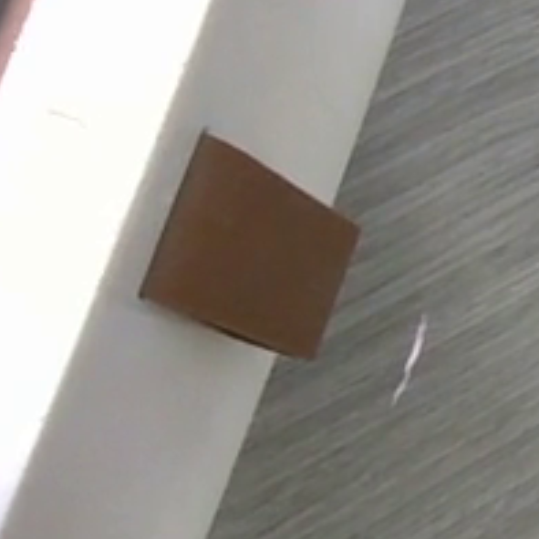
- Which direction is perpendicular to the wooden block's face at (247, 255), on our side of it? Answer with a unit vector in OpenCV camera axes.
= [0.82, 0.23, -0.52]
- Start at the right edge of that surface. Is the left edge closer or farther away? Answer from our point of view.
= closer
